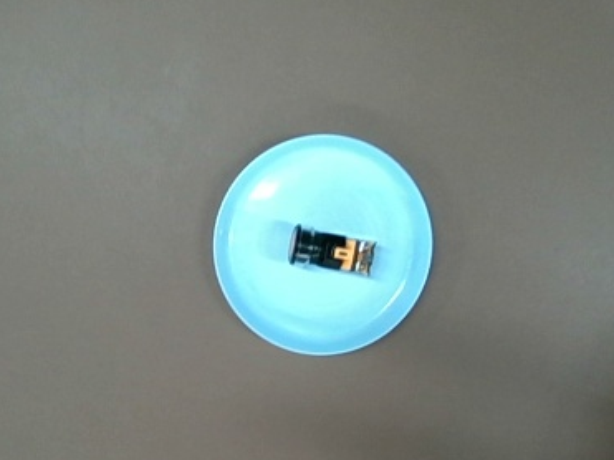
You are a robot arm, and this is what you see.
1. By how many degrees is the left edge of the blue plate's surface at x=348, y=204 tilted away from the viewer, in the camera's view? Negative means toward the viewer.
-3
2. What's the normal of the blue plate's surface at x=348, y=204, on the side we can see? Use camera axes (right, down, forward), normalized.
[-0.01, 0.02, -1.00]
